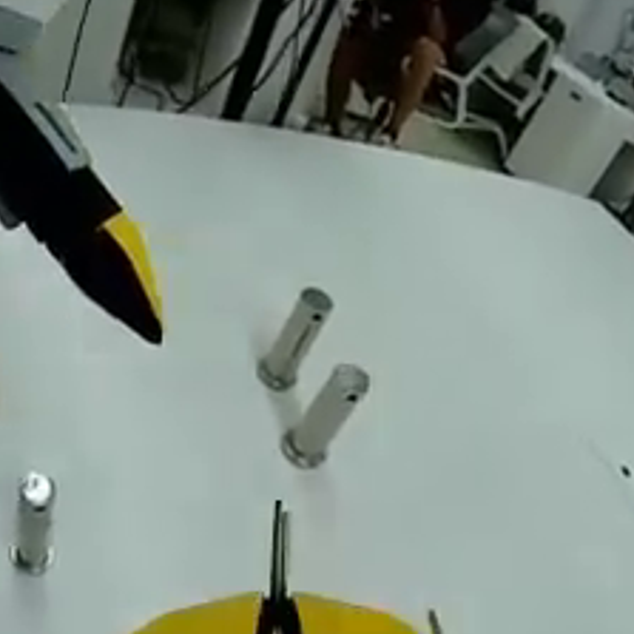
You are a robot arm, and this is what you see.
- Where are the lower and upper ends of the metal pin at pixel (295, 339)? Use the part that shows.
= (268, 386) and (322, 291)
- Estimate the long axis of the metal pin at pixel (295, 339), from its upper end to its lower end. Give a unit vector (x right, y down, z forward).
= [-0.41, 0.71, 0.57]
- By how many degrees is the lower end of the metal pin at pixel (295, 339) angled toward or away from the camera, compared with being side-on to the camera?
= 38 degrees away
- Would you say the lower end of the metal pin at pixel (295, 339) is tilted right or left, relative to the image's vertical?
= left
